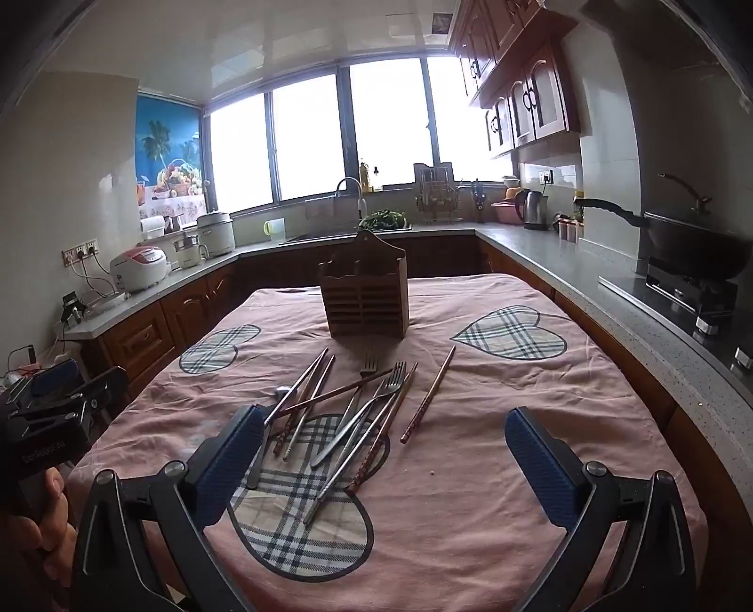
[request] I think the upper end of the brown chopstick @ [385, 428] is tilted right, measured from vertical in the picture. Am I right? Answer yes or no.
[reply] Yes.
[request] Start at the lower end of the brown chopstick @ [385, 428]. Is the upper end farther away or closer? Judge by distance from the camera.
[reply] Farther away.
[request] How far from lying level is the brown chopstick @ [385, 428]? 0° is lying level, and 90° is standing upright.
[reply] 0 degrees.
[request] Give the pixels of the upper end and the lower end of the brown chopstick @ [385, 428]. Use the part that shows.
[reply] [417, 362] and [350, 493]
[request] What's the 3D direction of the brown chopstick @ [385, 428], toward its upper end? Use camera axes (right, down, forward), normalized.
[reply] [0.37, -0.38, 0.85]
